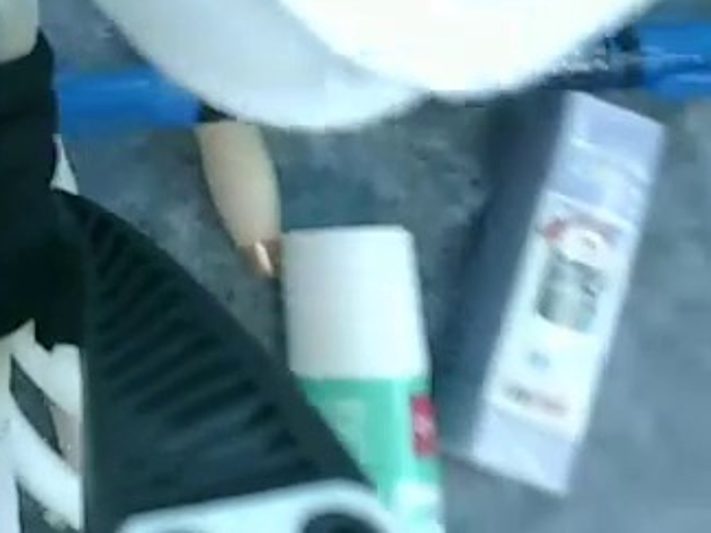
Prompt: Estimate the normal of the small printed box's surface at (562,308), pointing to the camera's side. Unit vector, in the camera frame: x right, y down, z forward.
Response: [0.37, 0.01, -0.93]

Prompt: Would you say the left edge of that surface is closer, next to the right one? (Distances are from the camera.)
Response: Yep

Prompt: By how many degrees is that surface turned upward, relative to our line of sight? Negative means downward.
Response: -2

